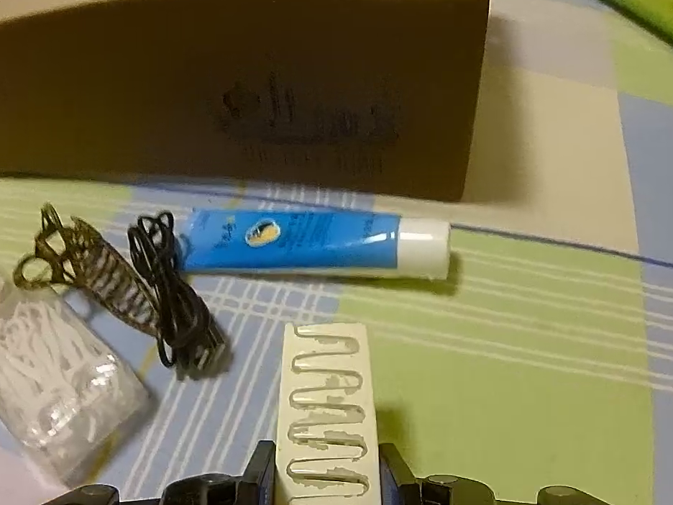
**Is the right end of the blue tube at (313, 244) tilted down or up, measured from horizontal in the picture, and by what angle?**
down by 2°

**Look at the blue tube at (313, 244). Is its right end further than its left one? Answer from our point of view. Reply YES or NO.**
NO

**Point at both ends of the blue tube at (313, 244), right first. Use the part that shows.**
(450, 250) and (175, 241)

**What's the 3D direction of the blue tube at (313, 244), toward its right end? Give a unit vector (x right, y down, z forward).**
x=0.94, y=0.04, z=-0.34

